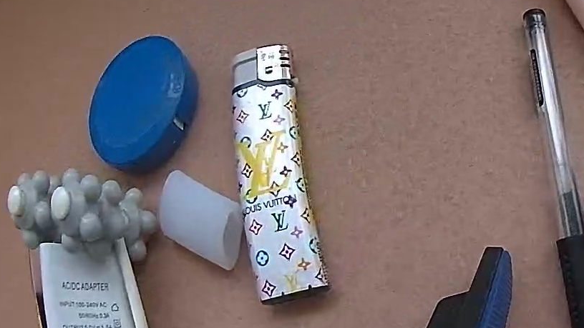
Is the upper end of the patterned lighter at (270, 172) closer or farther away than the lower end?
farther away
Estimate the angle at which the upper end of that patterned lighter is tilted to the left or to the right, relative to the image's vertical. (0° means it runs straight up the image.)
left by 7 degrees
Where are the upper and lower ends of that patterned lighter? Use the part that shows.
(262, 46) and (294, 297)
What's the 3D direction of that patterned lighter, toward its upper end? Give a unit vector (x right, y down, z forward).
[-0.13, -0.92, 0.36]
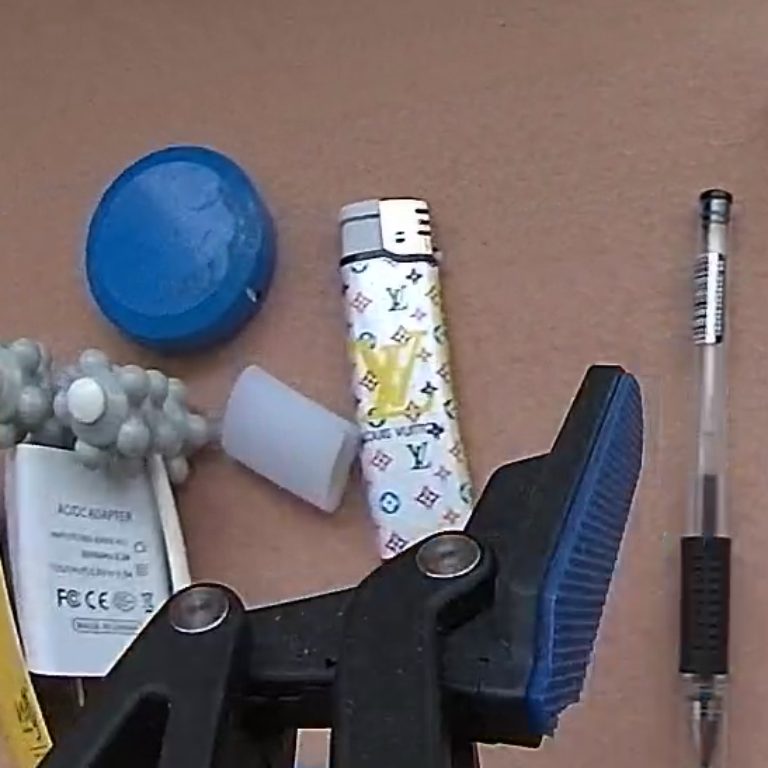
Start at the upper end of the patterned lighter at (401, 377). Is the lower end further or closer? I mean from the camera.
closer
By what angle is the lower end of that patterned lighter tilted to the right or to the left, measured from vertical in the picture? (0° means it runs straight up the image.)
right by 7 degrees
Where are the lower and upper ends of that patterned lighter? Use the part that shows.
(430, 553) and (384, 198)
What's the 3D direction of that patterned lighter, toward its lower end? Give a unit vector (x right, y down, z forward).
[0.10, 0.96, -0.26]
